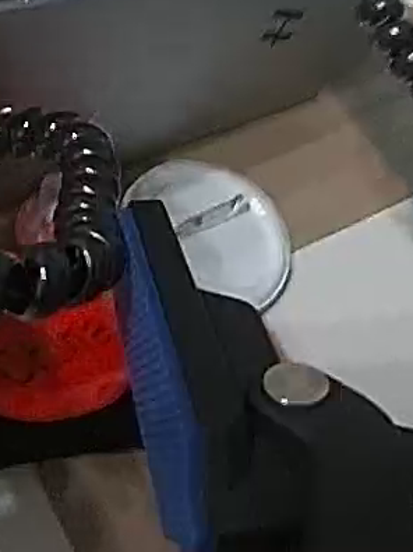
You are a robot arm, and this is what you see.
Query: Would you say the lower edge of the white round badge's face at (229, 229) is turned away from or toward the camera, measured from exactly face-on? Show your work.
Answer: Normal (right, down, forward): x=0.40, y=-0.43, z=-0.81
Result: toward the camera
